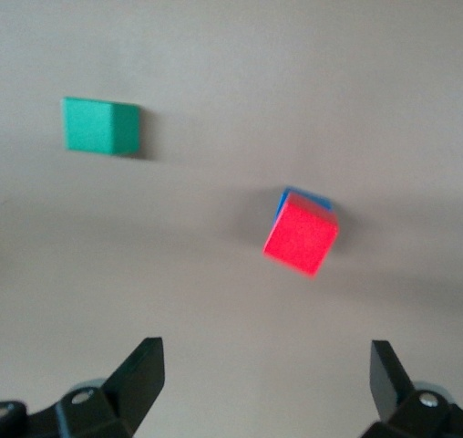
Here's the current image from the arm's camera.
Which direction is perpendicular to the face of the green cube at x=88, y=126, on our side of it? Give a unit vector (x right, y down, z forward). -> x=-0.23, y=0.28, z=-0.93
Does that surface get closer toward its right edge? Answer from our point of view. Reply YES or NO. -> YES
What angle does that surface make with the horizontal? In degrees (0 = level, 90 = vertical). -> 3°
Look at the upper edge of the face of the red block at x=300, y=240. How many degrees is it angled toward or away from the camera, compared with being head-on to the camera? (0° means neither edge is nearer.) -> 18° toward
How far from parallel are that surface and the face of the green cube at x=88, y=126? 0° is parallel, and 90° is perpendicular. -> 3°
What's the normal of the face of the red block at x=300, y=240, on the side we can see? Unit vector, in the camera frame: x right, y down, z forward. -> x=-0.27, y=0.25, z=-0.93
